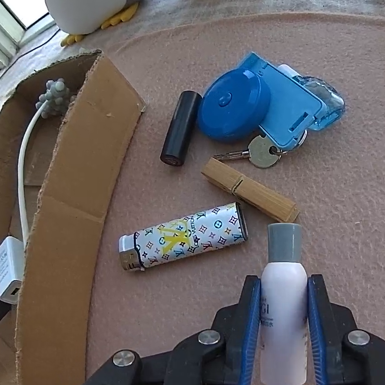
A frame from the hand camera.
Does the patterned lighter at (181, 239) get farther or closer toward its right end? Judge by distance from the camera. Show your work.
Ends: right (244, 219); left (119, 258)
Axis, left to right (right, down, forward): [0.90, -0.31, -0.32]
Result: closer
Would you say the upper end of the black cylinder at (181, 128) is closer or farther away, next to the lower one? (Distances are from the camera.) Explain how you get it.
Ends: upper (194, 91); lower (170, 165)
Axis, lower to upper (right, down, forward): [0.20, -0.94, 0.29]
Result: farther away
